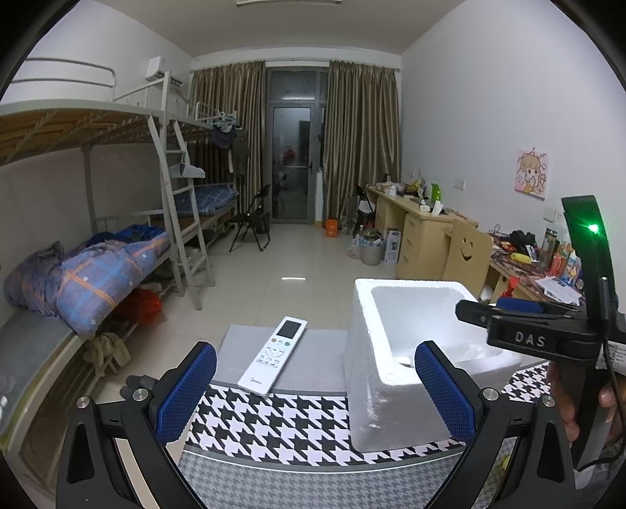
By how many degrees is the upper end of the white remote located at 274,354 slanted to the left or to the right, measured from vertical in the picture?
right by 32°

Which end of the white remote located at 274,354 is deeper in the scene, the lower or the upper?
upper

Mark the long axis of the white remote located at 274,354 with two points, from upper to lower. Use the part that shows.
298,315 and 250,393

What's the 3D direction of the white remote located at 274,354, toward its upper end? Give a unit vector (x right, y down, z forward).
x=0.29, y=-0.35, z=0.89

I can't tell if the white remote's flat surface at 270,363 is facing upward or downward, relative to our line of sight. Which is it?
up

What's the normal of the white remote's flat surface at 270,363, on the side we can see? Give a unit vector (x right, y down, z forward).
x=0.04, y=-0.92, z=-0.38

